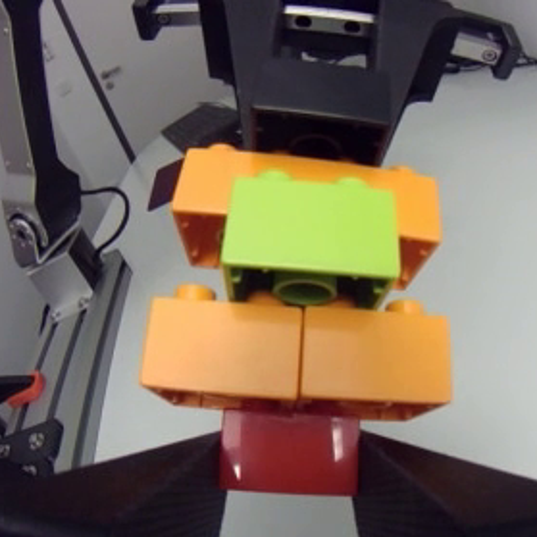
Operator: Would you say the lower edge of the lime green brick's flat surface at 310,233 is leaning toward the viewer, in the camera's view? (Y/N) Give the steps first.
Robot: Normal (right, down, forward): x=-0.02, y=-0.40, z=-0.91
Result: Y
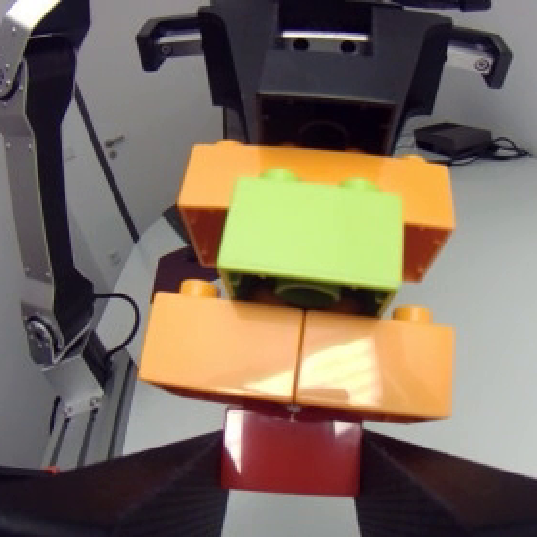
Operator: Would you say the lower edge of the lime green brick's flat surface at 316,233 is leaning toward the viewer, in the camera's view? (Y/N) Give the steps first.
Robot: Normal (right, down, forward): x=-0.10, y=-0.29, z=-0.95
Result: Y
